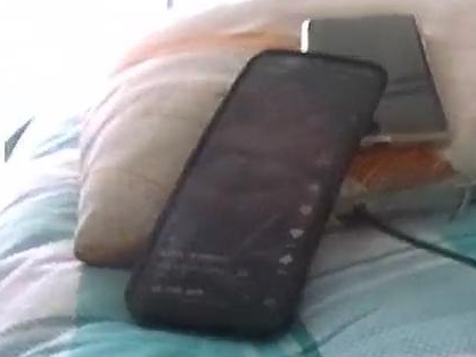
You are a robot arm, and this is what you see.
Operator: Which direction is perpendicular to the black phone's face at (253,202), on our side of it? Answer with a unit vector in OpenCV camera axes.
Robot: [-0.11, -0.67, -0.73]
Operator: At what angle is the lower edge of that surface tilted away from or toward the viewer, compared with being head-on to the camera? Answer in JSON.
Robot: {"direction": "toward", "degrees": 41}
